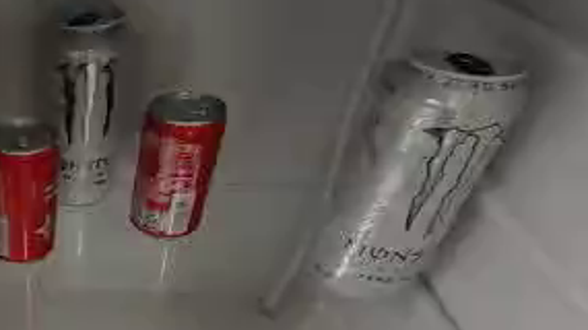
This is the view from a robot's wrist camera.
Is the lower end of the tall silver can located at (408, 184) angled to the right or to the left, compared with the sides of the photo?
Left
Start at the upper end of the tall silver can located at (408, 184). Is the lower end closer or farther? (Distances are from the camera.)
Farther
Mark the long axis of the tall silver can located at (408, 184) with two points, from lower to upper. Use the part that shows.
(348, 296) and (473, 54)
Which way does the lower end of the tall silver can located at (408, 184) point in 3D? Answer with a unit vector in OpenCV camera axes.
(-0.23, 0.87, 0.43)
